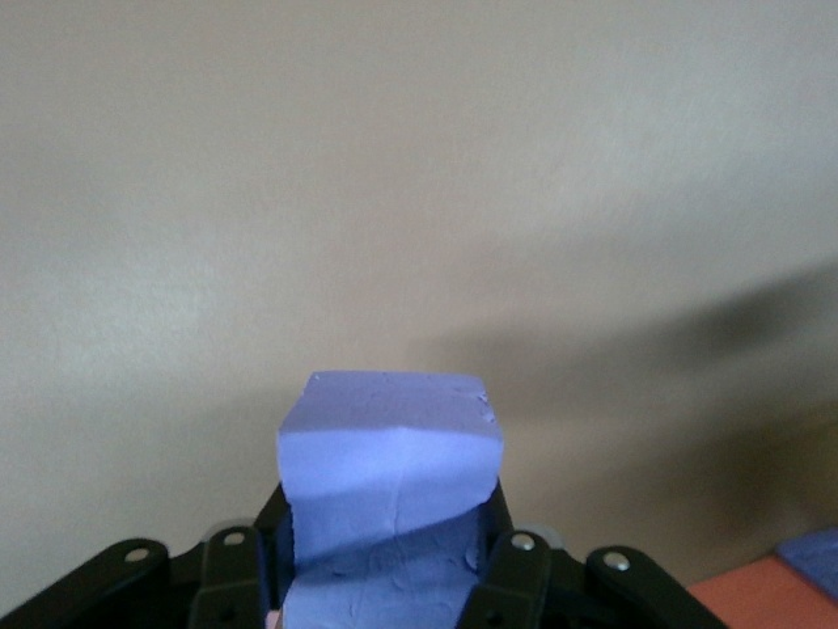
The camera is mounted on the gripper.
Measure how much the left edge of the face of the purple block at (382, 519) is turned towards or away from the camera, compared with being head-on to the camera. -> 0 degrees.
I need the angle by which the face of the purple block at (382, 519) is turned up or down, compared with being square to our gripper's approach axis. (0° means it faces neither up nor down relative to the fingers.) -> Down by 4 degrees.
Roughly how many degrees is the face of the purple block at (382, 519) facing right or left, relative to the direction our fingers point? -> Right by 4 degrees.
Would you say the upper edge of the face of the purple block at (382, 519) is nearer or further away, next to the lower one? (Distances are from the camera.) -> Nearer.
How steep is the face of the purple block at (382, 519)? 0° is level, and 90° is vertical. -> 4 degrees.
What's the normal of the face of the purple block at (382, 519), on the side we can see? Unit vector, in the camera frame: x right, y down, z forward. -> [0.06, 0.14, -0.99]
